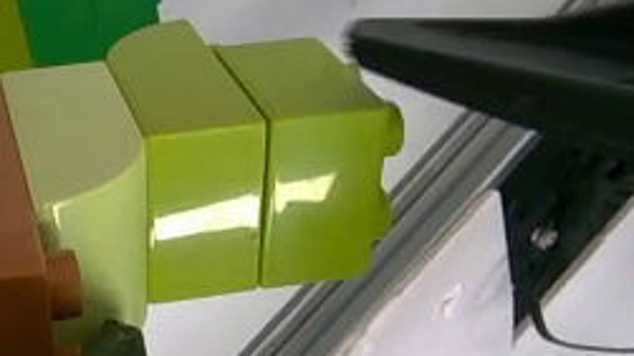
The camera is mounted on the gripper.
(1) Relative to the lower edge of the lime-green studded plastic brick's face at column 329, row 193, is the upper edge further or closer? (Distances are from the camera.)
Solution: Closer.
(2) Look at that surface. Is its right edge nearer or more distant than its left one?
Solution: More distant.
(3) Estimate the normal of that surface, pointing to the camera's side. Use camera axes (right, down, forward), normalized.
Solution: [0.37, 0.42, -0.83]
